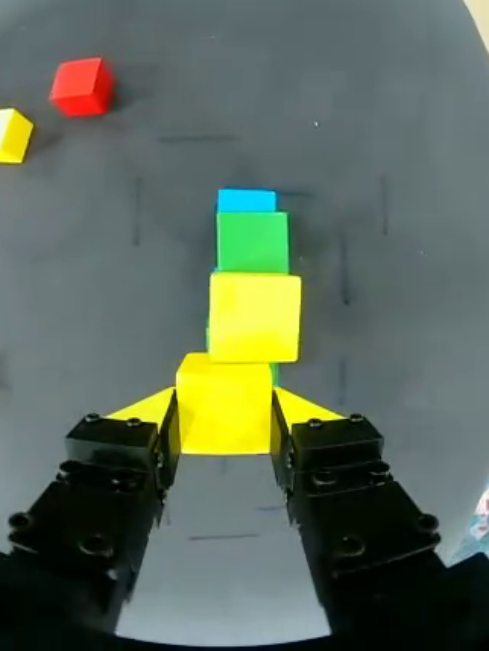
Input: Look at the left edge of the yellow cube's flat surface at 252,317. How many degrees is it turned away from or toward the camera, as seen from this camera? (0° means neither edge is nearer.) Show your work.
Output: Normal (right, down, forward): (0.07, 0.21, -0.98)
Result: 5 degrees toward the camera.
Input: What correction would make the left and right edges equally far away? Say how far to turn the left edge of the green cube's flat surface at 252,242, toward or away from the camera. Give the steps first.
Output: Normal (right, down, forward): (0.09, 0.19, -0.98)
Result: Turn it 7 degrees away from the camera.
